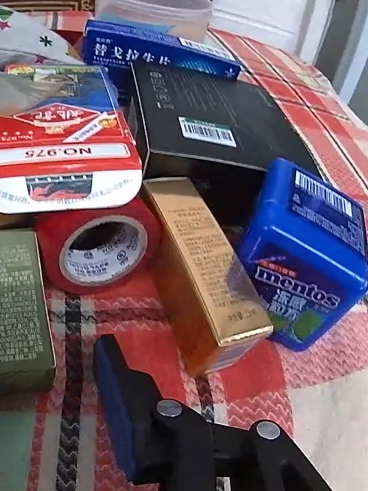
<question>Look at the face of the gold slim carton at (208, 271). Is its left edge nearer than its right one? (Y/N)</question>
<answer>Y</answer>
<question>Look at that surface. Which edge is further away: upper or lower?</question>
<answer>the upper edge</answer>
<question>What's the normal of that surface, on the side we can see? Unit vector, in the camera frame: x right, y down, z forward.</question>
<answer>x=0.23, y=-0.65, z=-0.72</answer>
